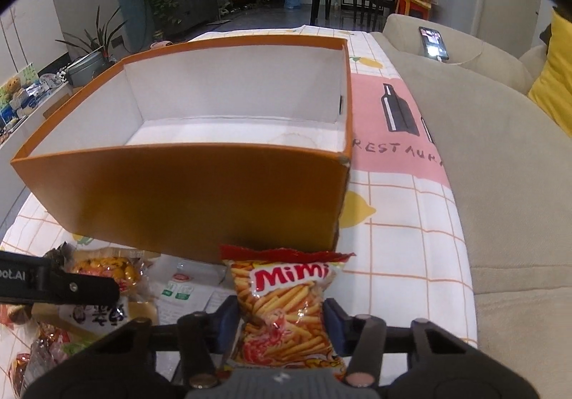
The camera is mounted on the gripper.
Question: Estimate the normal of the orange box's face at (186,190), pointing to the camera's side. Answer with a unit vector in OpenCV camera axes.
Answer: (-0.18, 0.73, -0.66)

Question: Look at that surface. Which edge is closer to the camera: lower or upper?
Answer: Upper.

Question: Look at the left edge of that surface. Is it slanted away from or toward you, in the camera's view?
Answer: Away.

